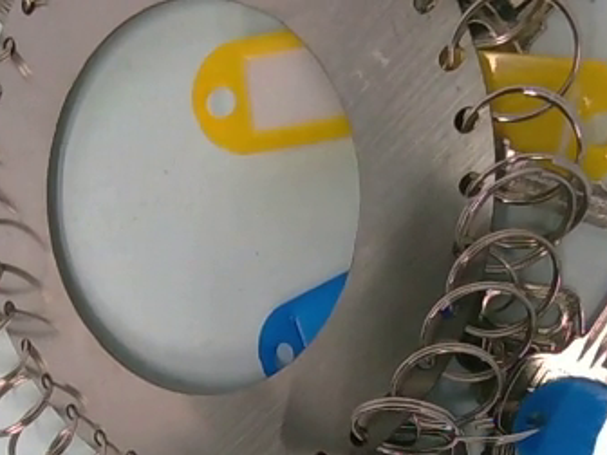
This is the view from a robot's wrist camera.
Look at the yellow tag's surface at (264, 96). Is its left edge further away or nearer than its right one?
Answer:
further away
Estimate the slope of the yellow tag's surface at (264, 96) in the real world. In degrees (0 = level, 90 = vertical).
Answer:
3°
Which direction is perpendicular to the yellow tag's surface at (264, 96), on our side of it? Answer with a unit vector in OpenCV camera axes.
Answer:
[-0.37, 0.02, -0.93]
